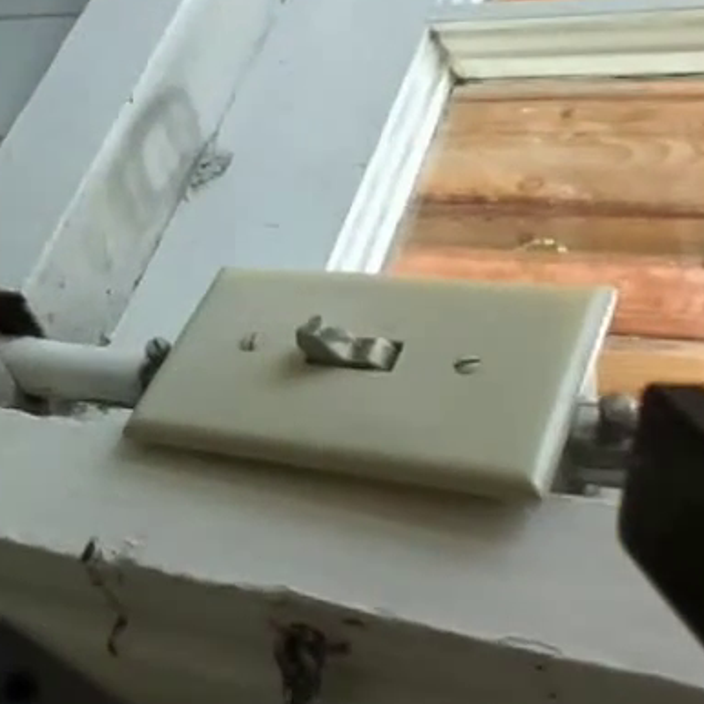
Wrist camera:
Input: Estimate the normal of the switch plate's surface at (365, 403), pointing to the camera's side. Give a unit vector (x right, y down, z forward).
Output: (-0.26, -0.66, -0.70)
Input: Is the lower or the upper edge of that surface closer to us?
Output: The lower edge.
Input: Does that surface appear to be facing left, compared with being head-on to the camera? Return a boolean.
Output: True
